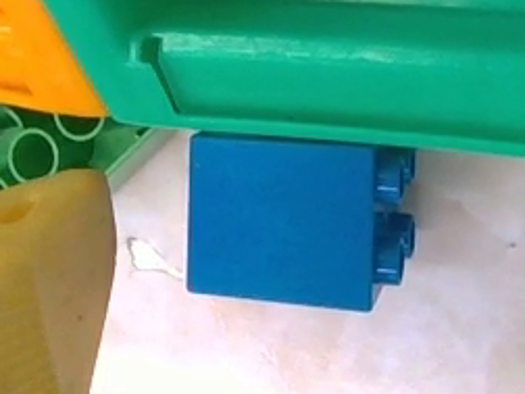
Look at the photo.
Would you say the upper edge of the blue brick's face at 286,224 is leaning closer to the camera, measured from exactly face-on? Yes
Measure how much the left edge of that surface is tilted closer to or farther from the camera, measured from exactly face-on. 16 deg farther from the camera
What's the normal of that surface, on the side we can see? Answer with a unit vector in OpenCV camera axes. (-0.29, 0.26, -0.92)
